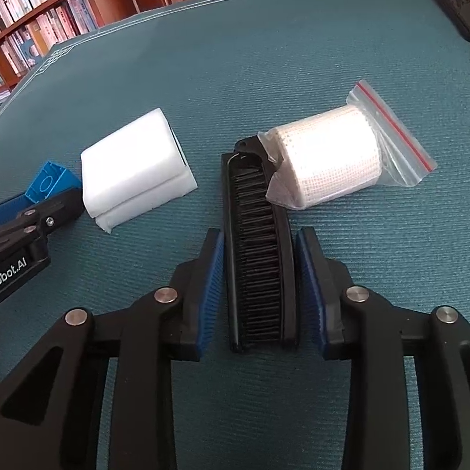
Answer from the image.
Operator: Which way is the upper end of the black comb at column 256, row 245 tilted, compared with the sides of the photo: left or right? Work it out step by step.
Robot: Ends: upper column 240, row 138; lower column 272, row 350
Result: left
